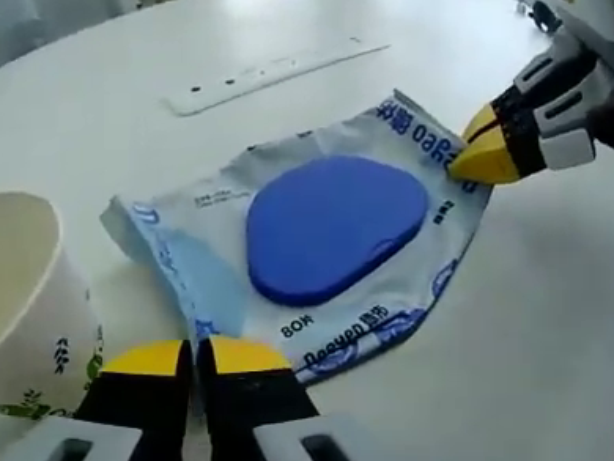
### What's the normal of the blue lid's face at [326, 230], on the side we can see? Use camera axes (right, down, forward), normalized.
x=0.08, y=-0.62, z=-0.78

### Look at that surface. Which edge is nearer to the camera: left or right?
The left edge

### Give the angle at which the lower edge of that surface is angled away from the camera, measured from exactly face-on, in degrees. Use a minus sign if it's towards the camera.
-39

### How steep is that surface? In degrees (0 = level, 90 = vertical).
2°

